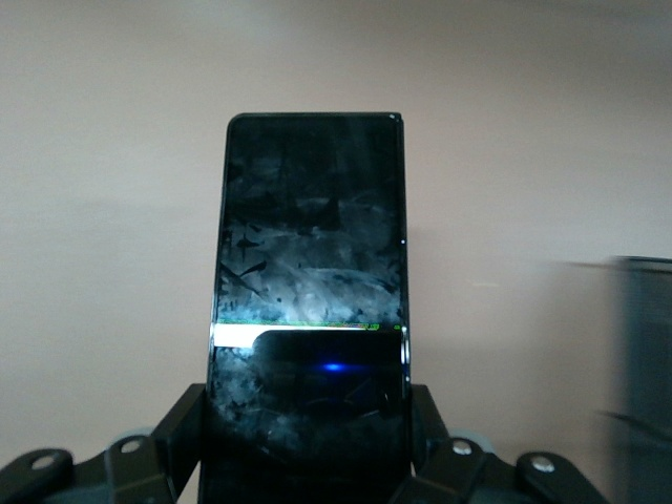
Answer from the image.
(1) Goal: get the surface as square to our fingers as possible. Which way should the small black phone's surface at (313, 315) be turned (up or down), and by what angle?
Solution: turn it down by 21 deg
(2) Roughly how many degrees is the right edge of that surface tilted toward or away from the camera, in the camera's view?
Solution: toward the camera by 7 deg
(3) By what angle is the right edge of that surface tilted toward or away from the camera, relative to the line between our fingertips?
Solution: toward the camera by 4 deg
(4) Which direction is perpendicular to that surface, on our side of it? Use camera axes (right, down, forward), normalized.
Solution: [-0.07, -0.25, -0.97]
